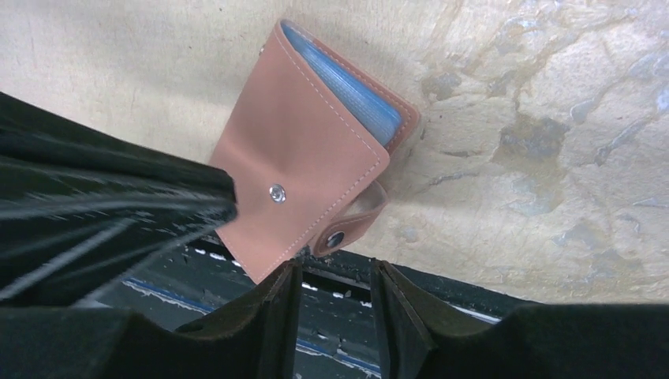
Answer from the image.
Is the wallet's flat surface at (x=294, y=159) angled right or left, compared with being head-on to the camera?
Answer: left
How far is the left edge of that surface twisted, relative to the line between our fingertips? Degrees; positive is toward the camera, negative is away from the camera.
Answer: -34
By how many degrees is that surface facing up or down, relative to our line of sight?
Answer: 7 degrees down
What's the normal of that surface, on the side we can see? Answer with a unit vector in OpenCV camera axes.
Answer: [-0.58, 0.16, -0.80]
